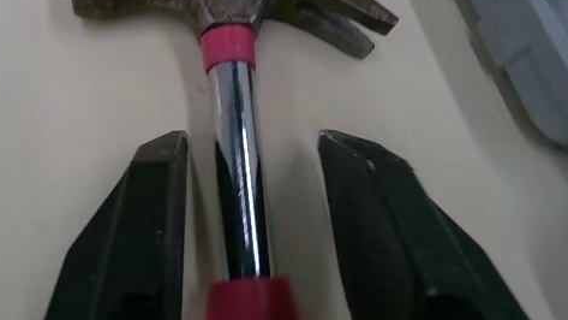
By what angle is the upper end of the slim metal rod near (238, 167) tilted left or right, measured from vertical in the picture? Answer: Left by 6°
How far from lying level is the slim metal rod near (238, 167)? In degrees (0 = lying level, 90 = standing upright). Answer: 2°
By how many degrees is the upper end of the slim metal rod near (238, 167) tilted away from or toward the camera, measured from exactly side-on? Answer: Away from the camera by 13°
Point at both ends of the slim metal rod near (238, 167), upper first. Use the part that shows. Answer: (227, 62) and (250, 277)
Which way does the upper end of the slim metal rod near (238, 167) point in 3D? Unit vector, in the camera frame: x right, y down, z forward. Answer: [-0.13, -0.97, 0.22]
